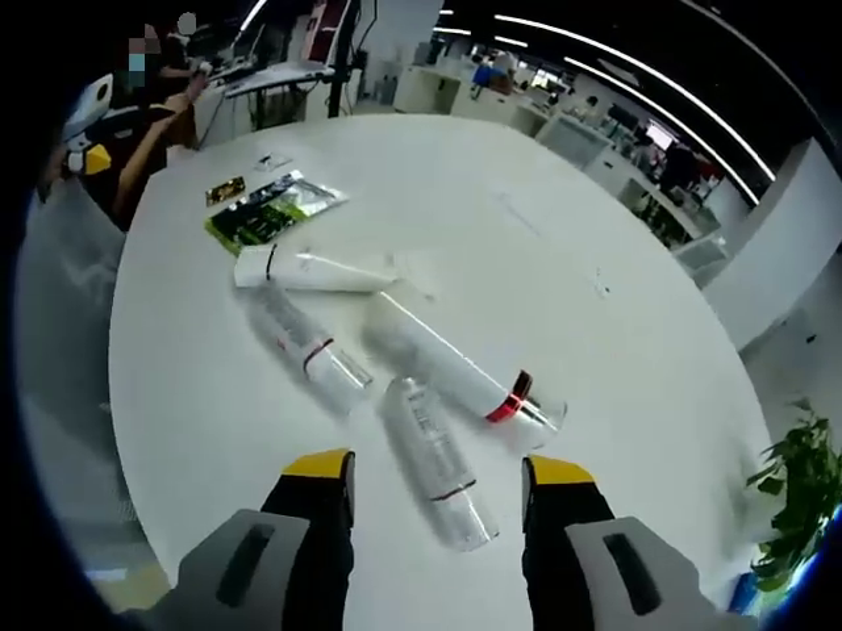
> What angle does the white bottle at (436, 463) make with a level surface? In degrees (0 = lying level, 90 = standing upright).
3 degrees
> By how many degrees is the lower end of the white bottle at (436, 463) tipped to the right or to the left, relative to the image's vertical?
right by 24 degrees
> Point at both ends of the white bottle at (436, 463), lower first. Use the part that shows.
(476, 547) and (400, 376)
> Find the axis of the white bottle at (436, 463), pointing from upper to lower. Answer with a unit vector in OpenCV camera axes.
(0.36, 0.83, -0.43)
